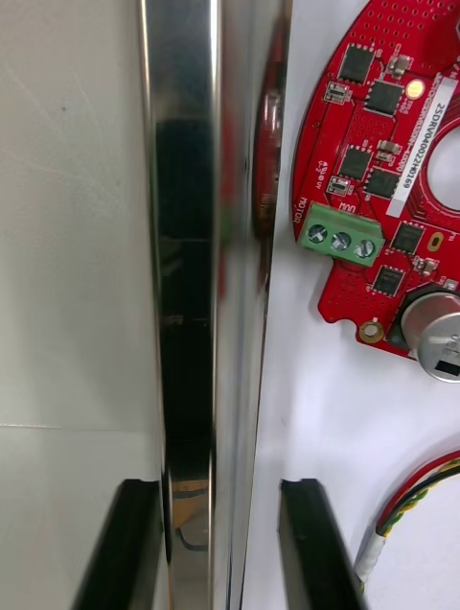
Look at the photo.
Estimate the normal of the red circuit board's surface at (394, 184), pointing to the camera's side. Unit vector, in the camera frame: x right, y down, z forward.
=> [-0.15, 0.32, -0.94]
